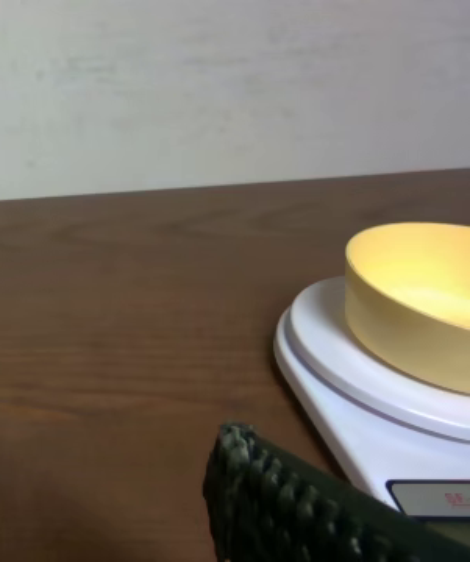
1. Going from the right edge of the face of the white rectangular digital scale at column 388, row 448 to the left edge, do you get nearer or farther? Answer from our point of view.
nearer
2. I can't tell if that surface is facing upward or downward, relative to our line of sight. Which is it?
up
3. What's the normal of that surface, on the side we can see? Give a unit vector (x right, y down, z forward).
x=0.17, y=-0.83, z=-0.54
